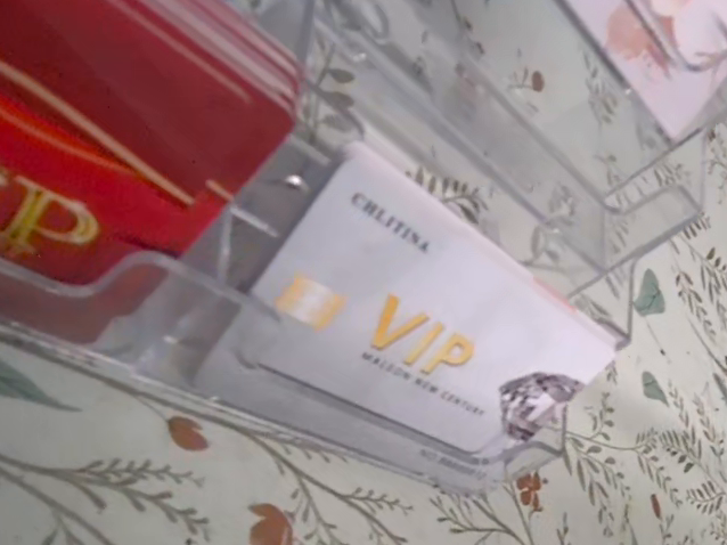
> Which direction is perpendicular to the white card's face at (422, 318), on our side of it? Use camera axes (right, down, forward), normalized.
(0.24, 0.60, -0.76)
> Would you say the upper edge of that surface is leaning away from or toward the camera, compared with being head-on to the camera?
toward the camera
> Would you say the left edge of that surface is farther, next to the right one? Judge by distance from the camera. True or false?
false
